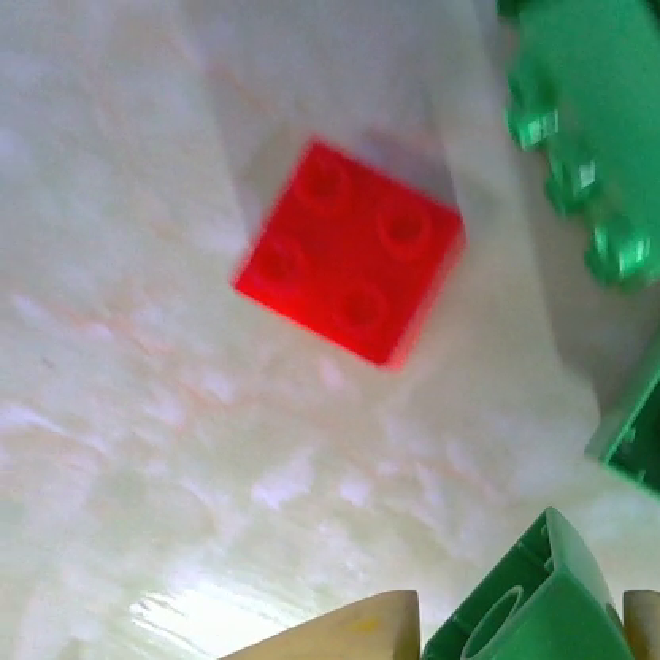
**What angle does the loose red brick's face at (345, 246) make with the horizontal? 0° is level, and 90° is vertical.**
5°

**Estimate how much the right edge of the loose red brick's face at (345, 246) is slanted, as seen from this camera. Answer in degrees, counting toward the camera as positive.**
9

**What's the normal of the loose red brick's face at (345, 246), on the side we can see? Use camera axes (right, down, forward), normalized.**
[-0.18, -0.04, -0.98]

